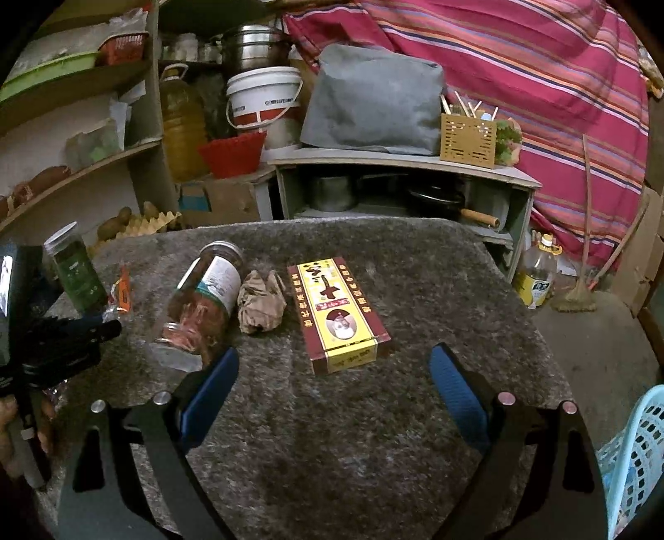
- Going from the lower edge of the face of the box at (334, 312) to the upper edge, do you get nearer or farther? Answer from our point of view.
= Farther
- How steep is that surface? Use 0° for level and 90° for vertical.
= 2°
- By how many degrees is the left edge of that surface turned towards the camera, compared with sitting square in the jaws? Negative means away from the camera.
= -3
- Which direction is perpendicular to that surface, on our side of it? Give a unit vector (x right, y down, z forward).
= [-0.06, -0.82, -0.56]
